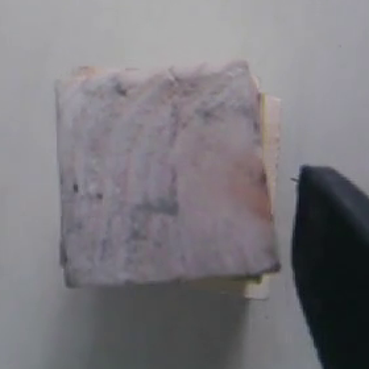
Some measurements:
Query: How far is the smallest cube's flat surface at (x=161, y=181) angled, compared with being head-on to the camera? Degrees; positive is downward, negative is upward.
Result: -2
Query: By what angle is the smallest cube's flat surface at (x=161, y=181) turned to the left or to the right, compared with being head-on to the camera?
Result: 3° to the left
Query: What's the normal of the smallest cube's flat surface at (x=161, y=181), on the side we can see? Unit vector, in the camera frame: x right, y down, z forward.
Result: [-0.02, -0.04, -1.00]
